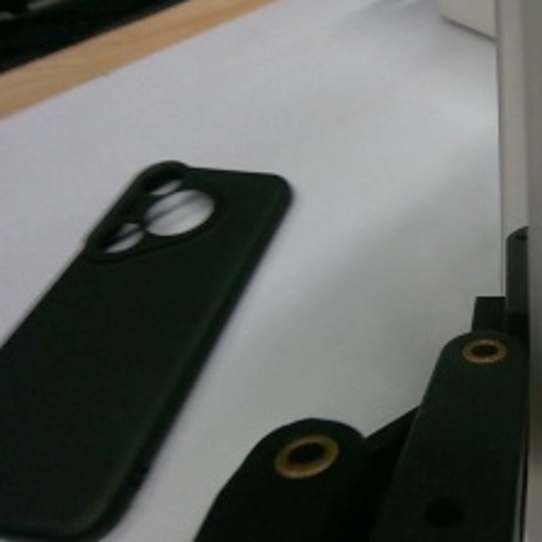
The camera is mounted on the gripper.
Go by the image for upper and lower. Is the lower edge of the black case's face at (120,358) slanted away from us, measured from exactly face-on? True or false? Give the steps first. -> Normal (right, down, forward): [-0.31, -0.60, -0.74]
Result: false
